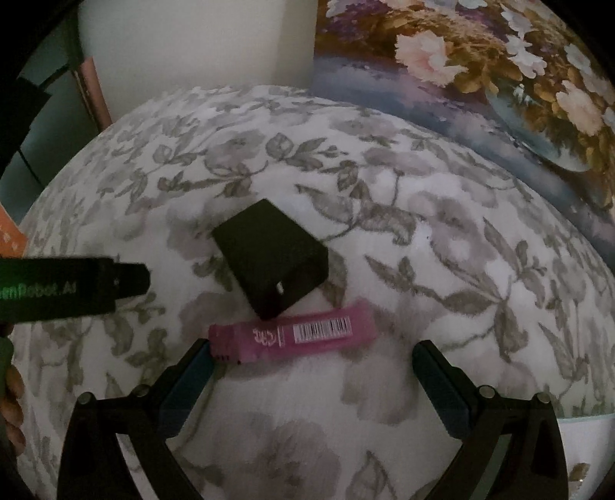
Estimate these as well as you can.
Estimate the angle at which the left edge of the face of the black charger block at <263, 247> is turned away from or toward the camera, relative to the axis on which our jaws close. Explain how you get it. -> Normal (right, down, forward): [-0.10, -0.58, -0.81]
Line between the fingertips: [1.00, 0.00, -0.01]
Result: 5° away.
